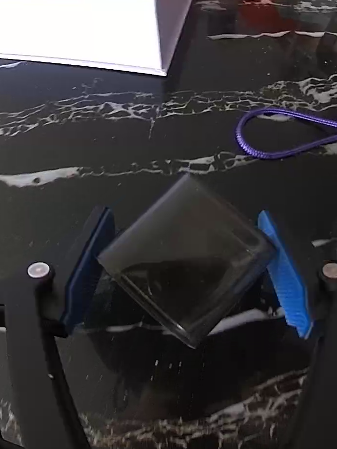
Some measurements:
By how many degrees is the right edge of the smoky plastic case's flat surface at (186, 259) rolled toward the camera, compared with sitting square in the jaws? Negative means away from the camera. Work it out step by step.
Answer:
Normal (right, down, forward): [-0.02, -0.31, -0.95]
Line between the fingertips: [1.00, 0.01, -0.05]
Result: -1
